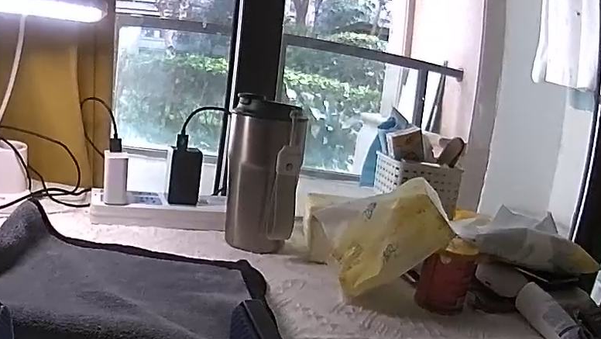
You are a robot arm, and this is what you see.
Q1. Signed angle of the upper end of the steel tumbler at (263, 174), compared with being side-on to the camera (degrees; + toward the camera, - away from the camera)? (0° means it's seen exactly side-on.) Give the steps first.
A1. Ends: upper (270, 95); lower (253, 253)
Axis, lower to upper (right, down, forward): x=0.12, y=-0.99, z=-0.11
Result: 8

